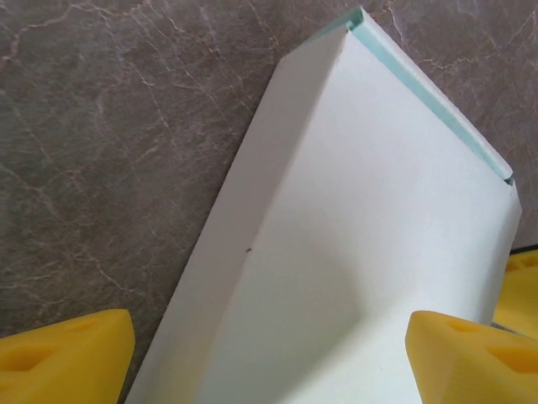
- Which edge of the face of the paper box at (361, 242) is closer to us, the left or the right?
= Left.
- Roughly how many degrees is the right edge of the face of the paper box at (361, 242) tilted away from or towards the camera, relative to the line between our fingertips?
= 29 deg away.
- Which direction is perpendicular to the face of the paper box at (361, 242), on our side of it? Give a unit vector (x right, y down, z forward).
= x=0.47, y=0.04, z=-0.88
